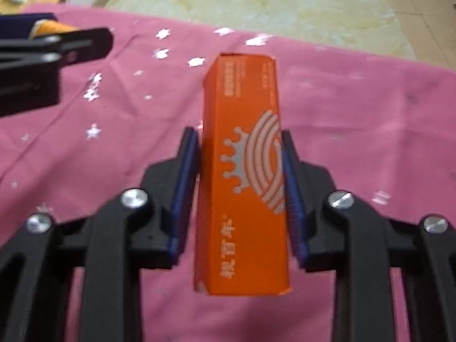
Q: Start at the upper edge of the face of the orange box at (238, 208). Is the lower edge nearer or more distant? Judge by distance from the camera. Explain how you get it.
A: Normal (right, down, forward): [0.10, -0.28, -0.95]
Result: nearer
